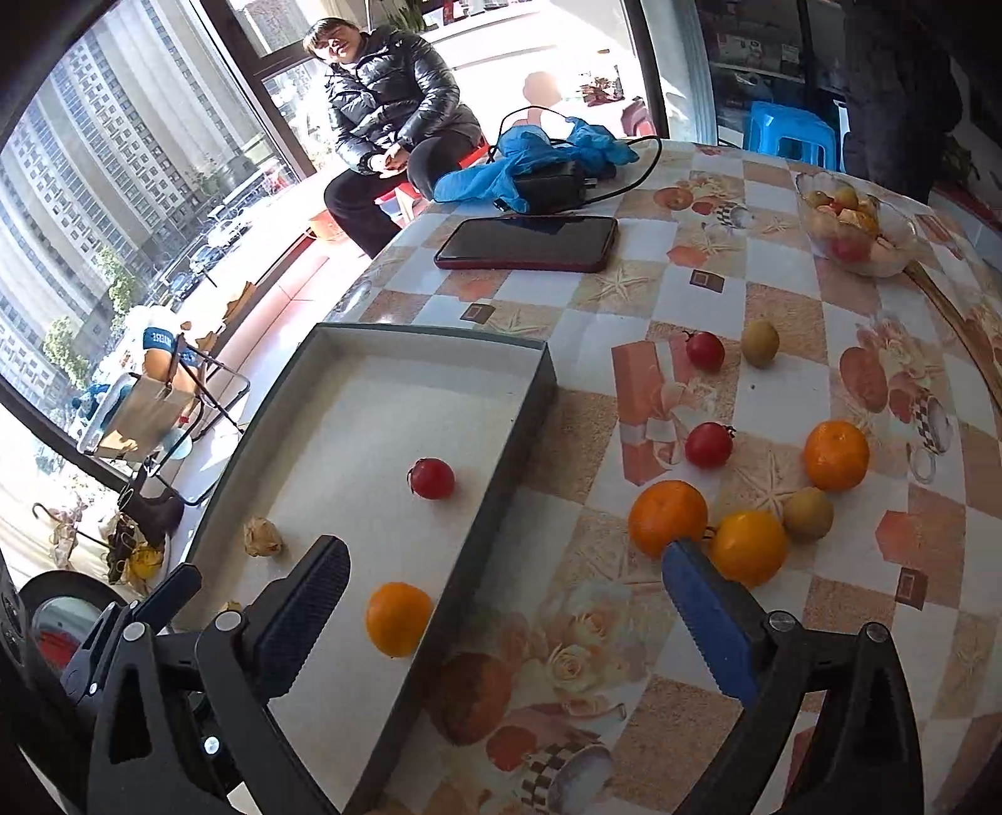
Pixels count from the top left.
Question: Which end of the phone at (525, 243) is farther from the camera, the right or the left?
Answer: Left

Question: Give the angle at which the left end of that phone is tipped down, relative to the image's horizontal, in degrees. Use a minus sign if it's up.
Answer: -1

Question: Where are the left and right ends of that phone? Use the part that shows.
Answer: (433, 245) and (617, 248)

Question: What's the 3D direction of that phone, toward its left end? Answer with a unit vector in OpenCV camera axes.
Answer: x=-0.87, y=-0.20, z=0.45

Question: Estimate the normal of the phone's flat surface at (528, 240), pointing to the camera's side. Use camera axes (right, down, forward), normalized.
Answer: x=-0.30, y=-0.52, z=-0.80

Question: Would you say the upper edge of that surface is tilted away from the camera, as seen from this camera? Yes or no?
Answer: Yes

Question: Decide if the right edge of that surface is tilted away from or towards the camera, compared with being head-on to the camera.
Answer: Towards

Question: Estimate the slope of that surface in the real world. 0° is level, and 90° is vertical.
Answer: 1 degree

